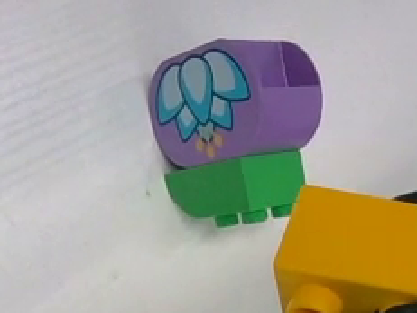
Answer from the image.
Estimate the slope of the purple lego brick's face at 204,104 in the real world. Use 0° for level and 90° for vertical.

89 degrees

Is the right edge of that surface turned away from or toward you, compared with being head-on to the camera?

Toward me

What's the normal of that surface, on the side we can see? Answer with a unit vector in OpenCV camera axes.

x=-0.77, y=0.12, z=-0.63

